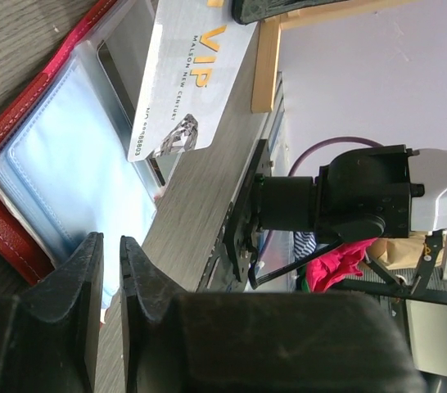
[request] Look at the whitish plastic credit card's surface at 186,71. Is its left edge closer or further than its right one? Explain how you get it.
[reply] Normal (right, down, forward): x=0.66, y=0.62, z=-0.42
Result: closer
